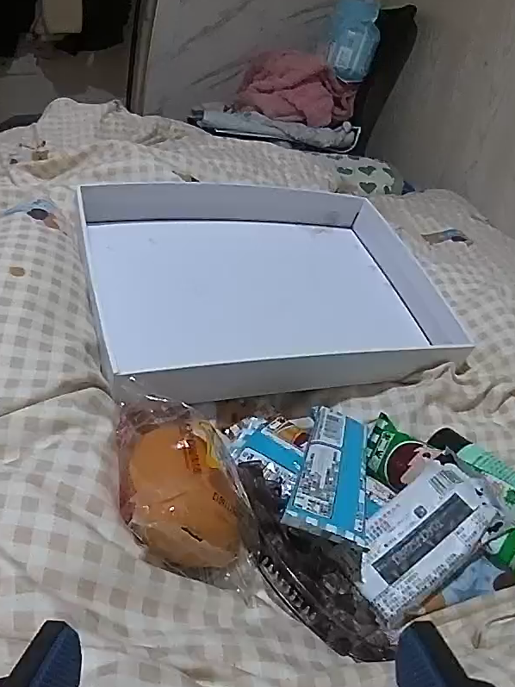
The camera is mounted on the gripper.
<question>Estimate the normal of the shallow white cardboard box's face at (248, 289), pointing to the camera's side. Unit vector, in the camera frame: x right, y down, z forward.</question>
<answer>[0.27, -0.68, -0.68]</answer>
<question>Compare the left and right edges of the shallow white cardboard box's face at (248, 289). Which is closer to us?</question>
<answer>Left.</answer>
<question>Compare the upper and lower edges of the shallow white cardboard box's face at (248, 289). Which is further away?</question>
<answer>Upper.</answer>
